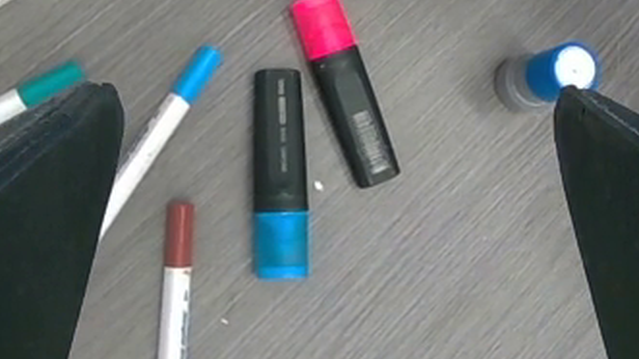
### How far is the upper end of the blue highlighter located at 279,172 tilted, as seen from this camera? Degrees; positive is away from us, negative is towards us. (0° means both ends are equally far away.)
4

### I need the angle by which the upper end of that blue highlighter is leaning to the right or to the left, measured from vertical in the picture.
Left by 1°.

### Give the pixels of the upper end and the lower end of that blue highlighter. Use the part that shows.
276,69 and 282,280

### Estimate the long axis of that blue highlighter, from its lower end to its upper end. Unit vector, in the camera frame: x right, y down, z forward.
x=-0.04, y=-1.00, z=0.06

